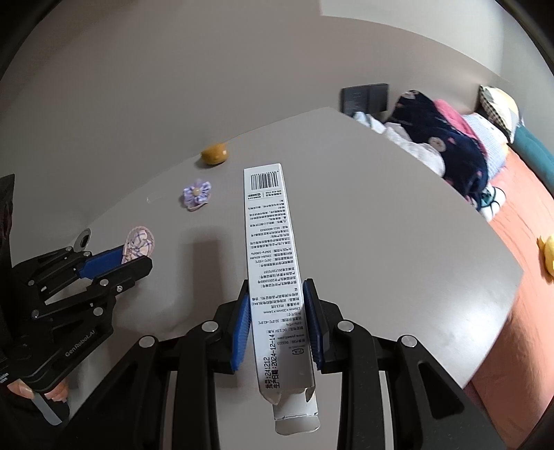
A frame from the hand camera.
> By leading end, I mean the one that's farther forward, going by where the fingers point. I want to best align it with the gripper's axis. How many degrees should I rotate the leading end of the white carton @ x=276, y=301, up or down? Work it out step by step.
Ends: upper x=261, y=165; lower x=292, y=434
Axis, lower to upper (right, down, forward): x=-0.11, y=-0.87, z=0.48
Fingers: x=0.01, y=-0.22, z=0.98
Result: turn it 49 degrees down
